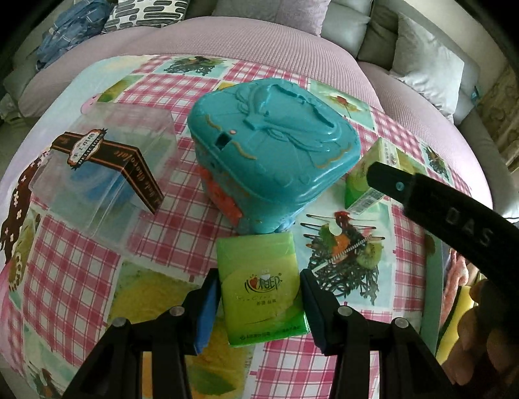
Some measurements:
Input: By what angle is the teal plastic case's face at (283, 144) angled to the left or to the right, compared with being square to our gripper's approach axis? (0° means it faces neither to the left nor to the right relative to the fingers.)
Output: 9° right
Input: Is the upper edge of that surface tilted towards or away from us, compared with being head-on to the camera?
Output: Away
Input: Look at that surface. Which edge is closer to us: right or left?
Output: Left
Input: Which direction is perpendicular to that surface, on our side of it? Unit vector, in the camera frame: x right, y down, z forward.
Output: (0.16, -0.41, -0.90)
